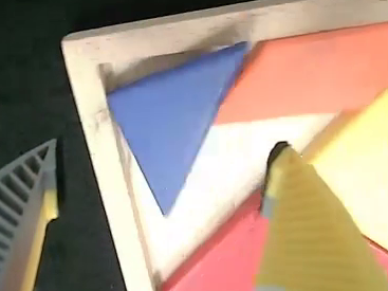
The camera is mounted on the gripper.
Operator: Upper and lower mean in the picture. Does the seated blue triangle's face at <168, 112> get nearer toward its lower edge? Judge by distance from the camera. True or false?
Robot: false
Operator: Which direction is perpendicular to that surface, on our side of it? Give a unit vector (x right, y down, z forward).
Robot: [0.01, 0.54, -0.84]
